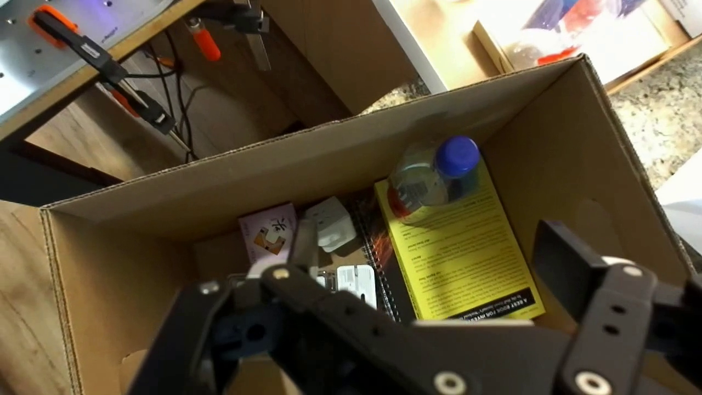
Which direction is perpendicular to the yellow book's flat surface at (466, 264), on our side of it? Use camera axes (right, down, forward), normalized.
x=0.04, y=-0.20, z=-0.98
